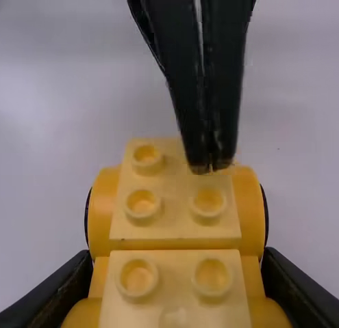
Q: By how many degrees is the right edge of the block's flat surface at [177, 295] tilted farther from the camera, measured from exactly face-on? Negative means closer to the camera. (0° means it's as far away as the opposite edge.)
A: -2
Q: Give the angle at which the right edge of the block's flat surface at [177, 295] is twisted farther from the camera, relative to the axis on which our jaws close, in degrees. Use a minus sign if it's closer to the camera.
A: -1
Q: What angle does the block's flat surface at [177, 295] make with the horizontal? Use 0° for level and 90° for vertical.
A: 4 deg.
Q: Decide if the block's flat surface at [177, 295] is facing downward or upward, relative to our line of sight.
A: Up.
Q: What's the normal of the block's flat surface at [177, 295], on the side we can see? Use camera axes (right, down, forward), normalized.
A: (-0.05, -0.60, -0.80)
